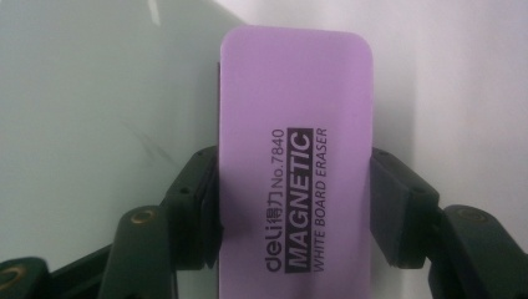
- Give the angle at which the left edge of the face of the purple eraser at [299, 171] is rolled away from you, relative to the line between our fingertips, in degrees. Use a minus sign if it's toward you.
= -5
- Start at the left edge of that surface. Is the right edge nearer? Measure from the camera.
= No.
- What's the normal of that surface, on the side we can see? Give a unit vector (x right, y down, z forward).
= x=0.09, y=-0.05, z=-0.99
